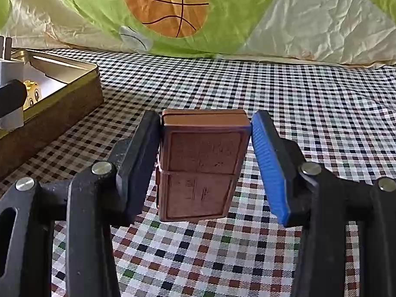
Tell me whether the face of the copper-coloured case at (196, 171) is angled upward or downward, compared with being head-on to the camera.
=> down
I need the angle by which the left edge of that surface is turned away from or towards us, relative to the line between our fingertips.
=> towards by 8 degrees
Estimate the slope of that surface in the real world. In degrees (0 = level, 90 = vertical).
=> 86 degrees
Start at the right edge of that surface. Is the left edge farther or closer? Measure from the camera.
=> closer
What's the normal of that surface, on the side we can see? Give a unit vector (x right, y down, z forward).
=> [0.12, 0.59, -0.80]
